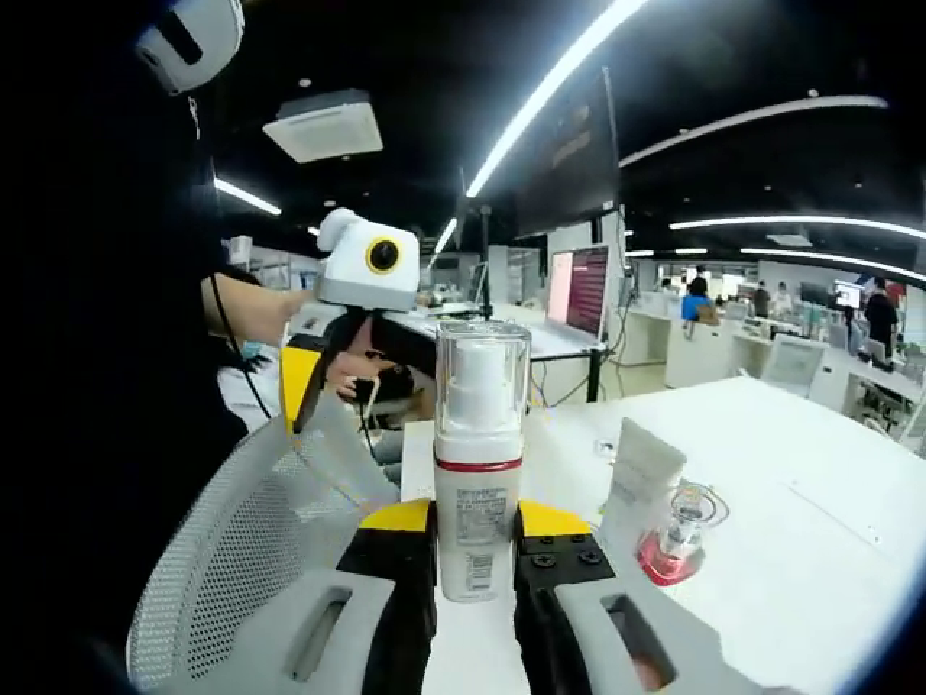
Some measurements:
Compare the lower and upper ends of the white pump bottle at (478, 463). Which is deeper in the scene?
the lower end
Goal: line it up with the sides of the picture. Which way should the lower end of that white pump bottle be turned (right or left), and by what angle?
turn it right by 3 deg
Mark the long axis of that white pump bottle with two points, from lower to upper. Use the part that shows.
(470, 603) and (486, 321)
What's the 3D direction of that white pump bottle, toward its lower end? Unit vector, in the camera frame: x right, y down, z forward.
x=-0.05, y=1.00, z=0.08
